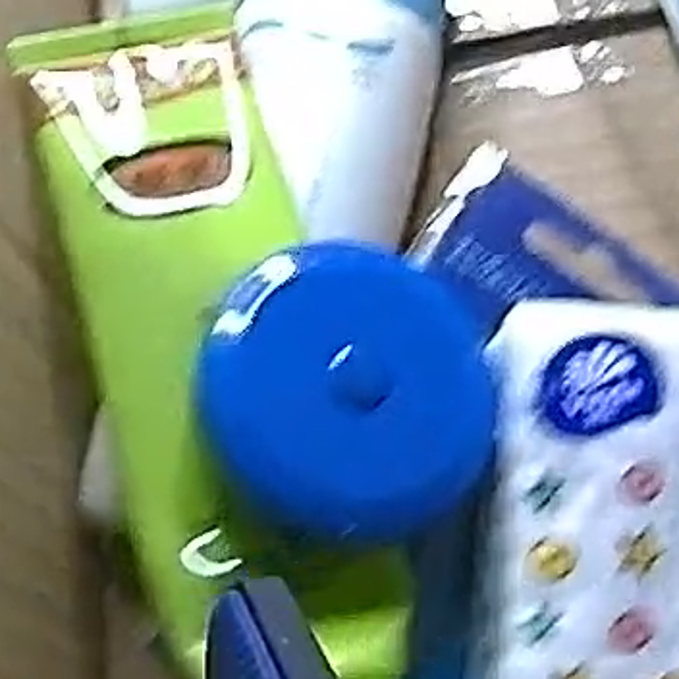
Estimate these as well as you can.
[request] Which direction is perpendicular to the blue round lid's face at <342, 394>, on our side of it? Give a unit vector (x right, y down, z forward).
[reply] x=0.28, y=-0.43, z=-0.86
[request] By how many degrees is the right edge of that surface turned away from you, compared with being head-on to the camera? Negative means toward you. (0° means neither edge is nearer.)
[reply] 18
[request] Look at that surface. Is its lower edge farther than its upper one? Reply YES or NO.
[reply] NO
